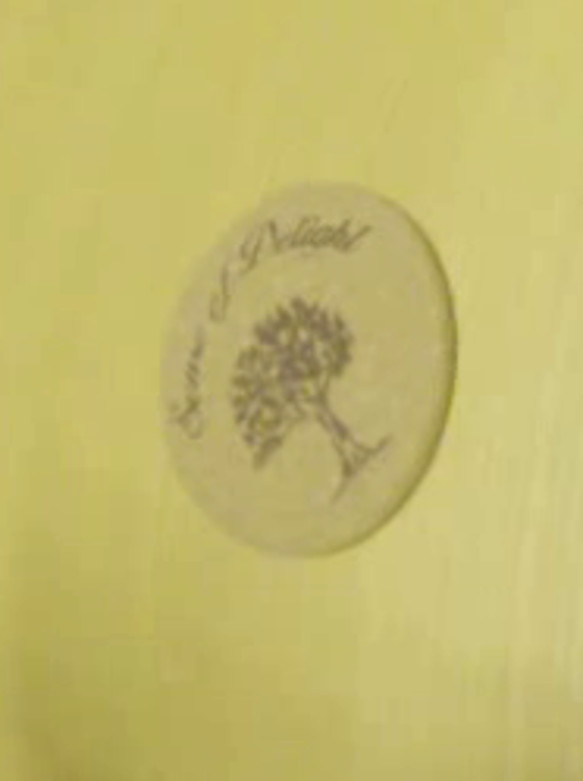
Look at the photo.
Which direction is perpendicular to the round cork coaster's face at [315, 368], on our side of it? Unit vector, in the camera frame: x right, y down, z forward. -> (-0.65, -0.20, -0.74)
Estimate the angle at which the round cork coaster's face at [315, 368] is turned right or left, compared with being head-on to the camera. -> 40° left
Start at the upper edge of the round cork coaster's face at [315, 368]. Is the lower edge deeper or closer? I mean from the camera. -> closer
